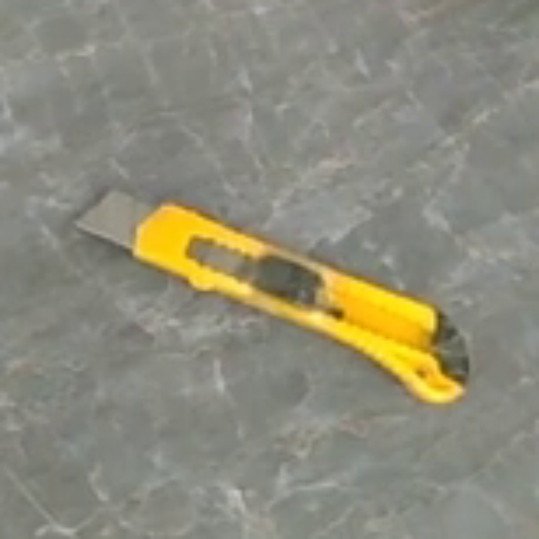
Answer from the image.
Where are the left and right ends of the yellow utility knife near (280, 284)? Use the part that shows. (87, 203) and (474, 364)
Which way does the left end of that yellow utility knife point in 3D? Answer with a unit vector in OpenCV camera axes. x=-0.92, y=-0.38, z=-0.12
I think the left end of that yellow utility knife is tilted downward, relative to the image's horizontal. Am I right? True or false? false
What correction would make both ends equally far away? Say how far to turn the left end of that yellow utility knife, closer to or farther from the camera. turn it farther from the camera by 8 deg
